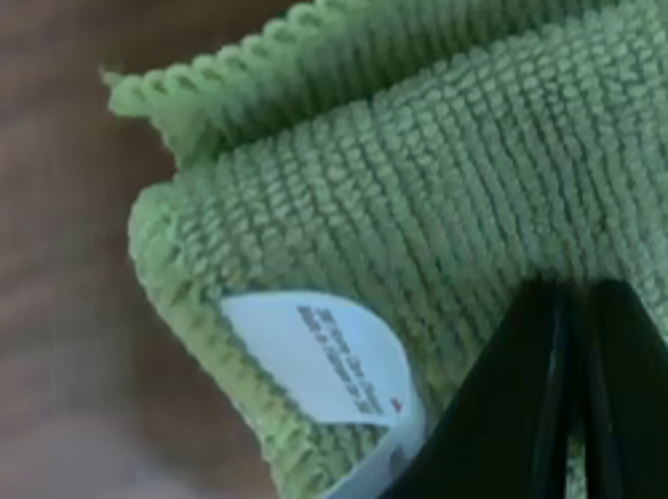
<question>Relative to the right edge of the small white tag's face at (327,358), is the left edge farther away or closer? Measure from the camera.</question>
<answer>Farther away</answer>
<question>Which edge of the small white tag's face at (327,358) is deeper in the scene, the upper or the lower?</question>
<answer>Lower</answer>
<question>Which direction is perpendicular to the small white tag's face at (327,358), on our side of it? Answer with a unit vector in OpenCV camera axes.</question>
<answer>(-0.19, 0.67, -0.72)</answer>
